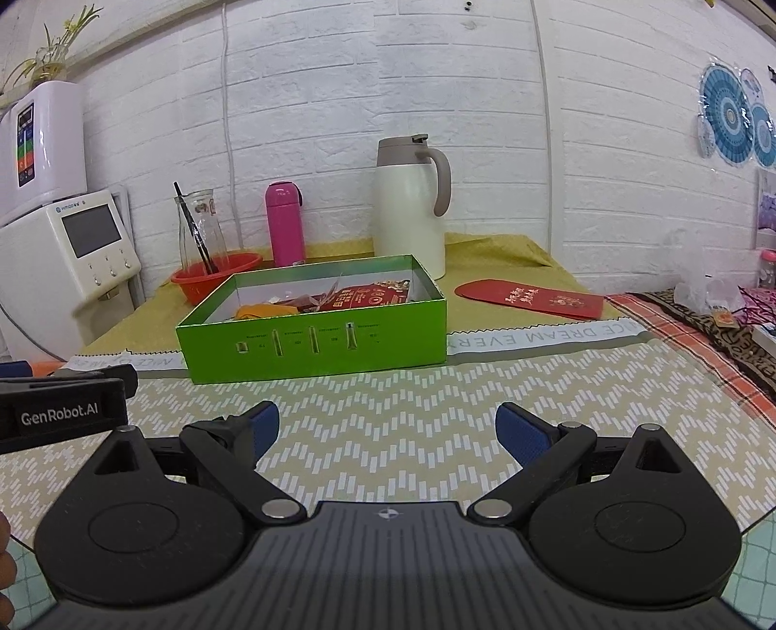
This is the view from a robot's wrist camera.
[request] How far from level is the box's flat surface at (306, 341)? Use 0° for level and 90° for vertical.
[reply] 89°
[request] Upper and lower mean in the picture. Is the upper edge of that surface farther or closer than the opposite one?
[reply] closer
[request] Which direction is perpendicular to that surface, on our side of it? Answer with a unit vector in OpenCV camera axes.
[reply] [0.07, 0.40, -0.91]
